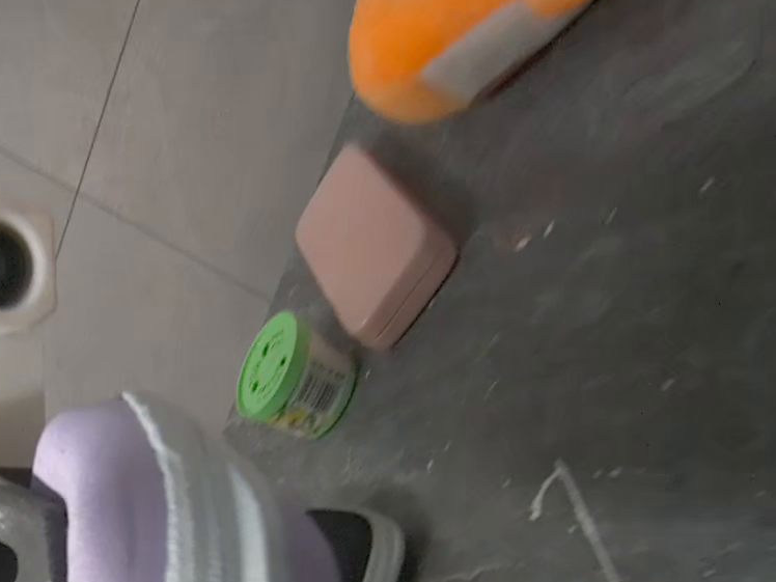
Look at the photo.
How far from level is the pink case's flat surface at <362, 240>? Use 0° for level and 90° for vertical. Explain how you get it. Normal (right, down, forward): x=-0.75, y=-0.42, z=-0.52
Up: x=-0.74, y=-0.44, z=-0.51
Result: 1 degree
